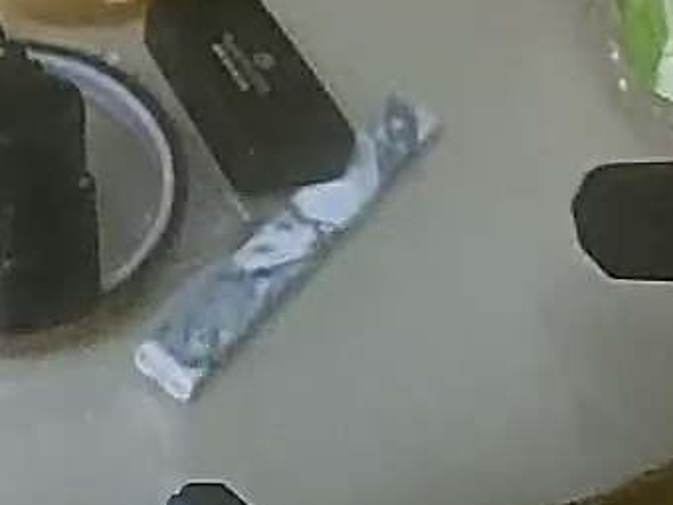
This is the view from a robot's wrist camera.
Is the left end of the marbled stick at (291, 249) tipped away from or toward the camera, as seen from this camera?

Toward.

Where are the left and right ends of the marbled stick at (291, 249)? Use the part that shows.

(147, 382) and (432, 113)

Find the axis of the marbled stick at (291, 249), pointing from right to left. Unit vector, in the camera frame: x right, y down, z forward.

(-0.56, 0.54, -0.63)

